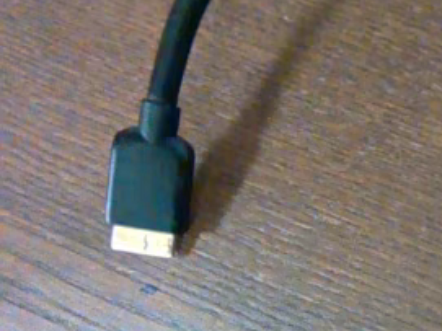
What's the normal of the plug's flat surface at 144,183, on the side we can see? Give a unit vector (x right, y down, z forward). (-0.37, -0.02, -0.93)
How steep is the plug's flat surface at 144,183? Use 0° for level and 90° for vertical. 25 degrees.
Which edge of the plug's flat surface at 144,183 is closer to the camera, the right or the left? The right edge.
